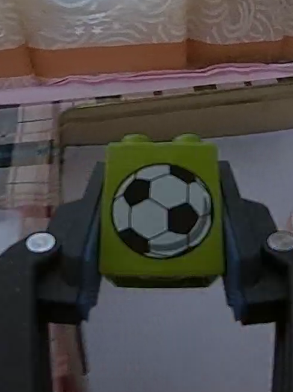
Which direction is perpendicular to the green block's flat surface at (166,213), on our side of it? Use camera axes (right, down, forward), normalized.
x=-0.01, y=-0.30, z=-0.96
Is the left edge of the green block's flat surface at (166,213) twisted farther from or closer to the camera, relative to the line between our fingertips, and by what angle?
Closer by 1°.
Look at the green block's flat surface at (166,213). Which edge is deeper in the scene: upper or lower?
Upper.
